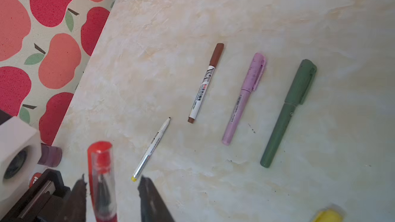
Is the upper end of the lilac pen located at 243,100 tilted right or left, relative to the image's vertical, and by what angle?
23° right
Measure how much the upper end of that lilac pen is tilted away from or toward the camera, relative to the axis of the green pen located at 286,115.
1° away
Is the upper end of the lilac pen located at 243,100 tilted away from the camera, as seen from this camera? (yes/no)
Yes
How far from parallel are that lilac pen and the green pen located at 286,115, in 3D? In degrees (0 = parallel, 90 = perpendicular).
2°
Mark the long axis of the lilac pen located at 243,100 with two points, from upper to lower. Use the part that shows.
262,53 and 224,144
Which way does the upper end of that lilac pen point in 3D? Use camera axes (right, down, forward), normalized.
(0.42, -0.90, 0.10)
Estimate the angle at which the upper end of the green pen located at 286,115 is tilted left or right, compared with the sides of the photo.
25° right
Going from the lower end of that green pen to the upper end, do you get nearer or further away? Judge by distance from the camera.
Further away
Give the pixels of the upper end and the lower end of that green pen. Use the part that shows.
312,60 and 262,166
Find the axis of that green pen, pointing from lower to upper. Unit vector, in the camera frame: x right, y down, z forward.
(0.45, -0.89, 0.08)
